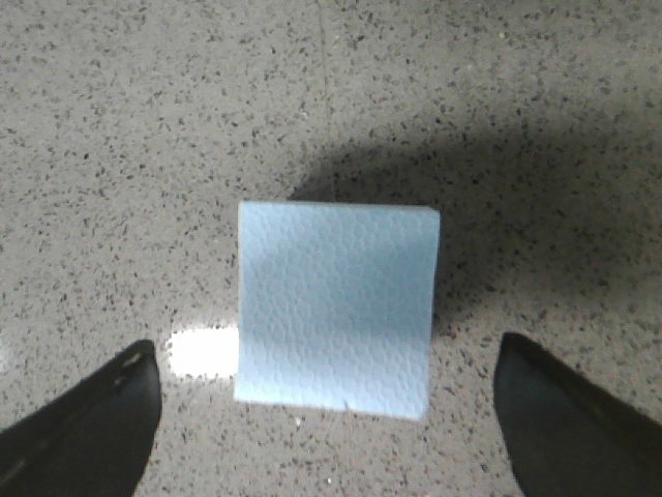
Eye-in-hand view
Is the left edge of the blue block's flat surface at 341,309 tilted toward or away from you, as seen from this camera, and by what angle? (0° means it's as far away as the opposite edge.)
away by 7 degrees
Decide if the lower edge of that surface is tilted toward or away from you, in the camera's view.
away
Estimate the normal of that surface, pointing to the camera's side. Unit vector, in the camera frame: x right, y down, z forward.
x=-0.13, y=0.08, z=-0.99
